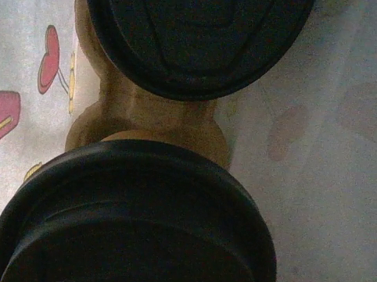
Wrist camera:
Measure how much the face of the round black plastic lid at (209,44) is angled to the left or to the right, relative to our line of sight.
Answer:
9° right
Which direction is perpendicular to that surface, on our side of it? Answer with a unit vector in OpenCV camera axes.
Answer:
[0.11, 0.32, -0.94]
